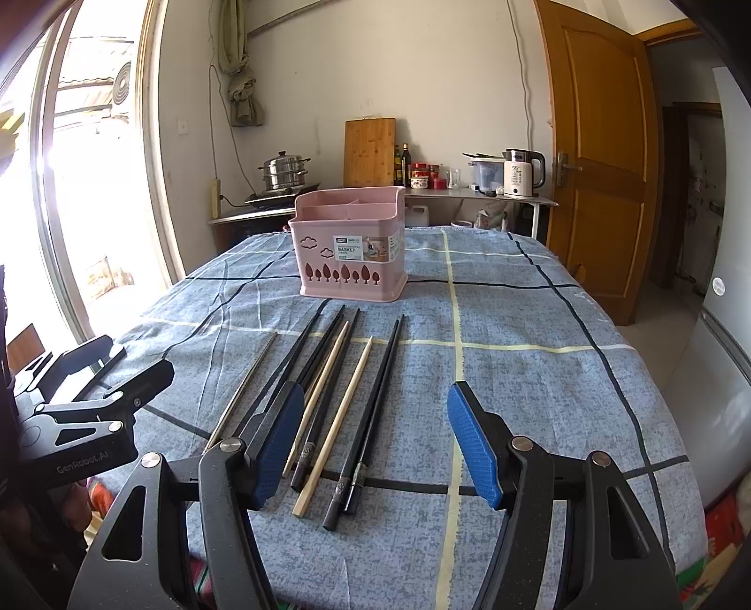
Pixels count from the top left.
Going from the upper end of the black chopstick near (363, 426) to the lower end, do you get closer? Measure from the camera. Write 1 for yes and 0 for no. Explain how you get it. Ends: lower (326, 529); upper (397, 320)
Axis, upper to lower (right, down, forward): x=-0.23, y=0.47, z=-0.85
Result: 1
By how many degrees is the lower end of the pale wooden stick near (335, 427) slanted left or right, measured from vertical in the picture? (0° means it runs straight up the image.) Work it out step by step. Ends: lower (297, 516); upper (372, 336)
Result: left by 23 degrees
